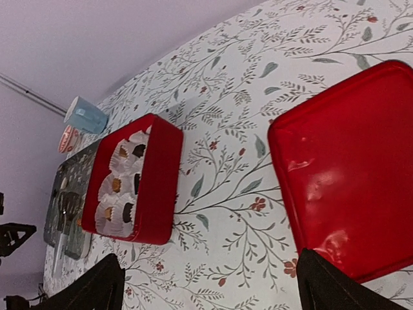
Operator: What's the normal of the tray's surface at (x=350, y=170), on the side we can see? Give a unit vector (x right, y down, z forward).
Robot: x=-0.60, y=-0.36, z=-0.72
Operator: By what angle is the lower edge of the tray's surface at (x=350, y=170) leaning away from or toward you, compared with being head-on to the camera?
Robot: 17° toward me
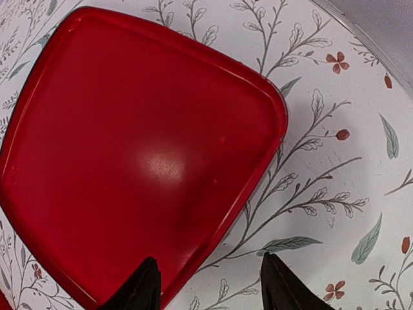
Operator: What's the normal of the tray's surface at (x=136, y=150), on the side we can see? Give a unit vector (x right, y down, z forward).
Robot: x=-0.18, y=-0.04, z=-0.98
